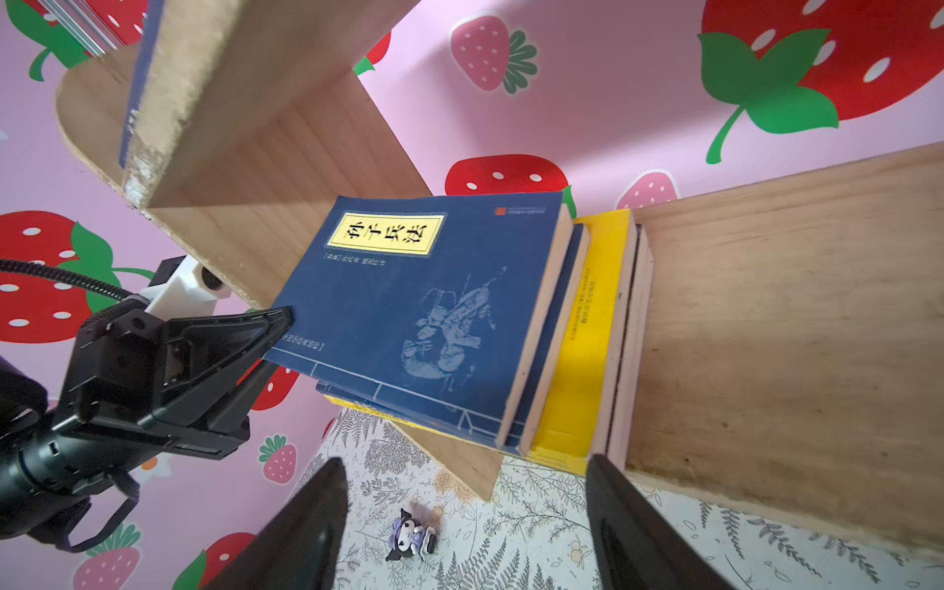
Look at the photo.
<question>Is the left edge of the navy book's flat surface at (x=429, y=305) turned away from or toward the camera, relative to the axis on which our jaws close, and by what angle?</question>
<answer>21° away</answer>
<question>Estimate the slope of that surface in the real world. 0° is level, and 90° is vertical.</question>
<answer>19°</answer>
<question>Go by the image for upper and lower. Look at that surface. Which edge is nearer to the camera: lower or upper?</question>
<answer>lower</answer>
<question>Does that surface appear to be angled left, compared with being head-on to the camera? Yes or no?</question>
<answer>yes</answer>
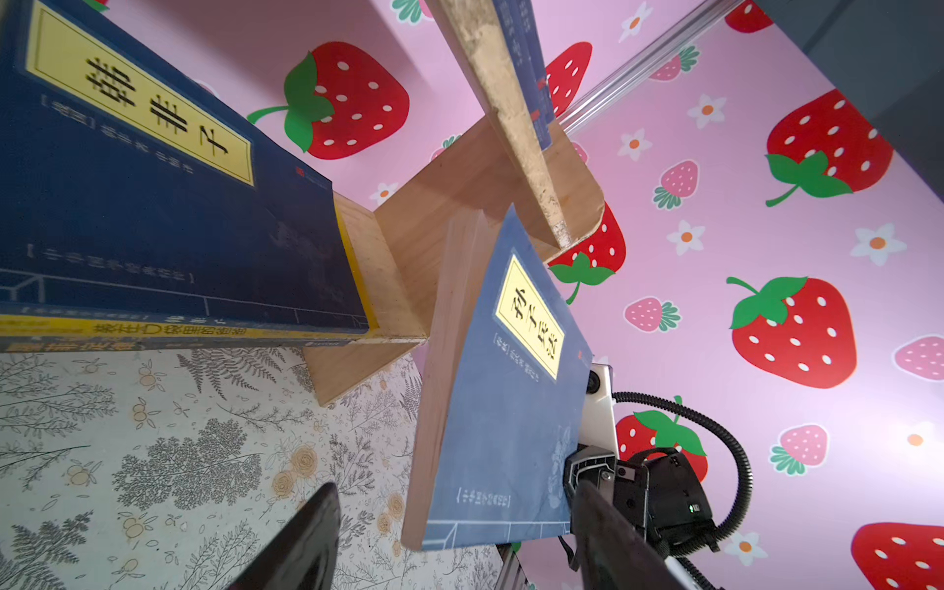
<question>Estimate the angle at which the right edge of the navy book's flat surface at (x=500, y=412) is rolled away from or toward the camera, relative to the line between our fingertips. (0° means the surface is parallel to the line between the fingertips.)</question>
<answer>54° away</answer>
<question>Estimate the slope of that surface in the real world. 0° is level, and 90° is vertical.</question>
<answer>35°</answer>
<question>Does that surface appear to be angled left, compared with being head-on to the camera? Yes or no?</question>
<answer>no</answer>
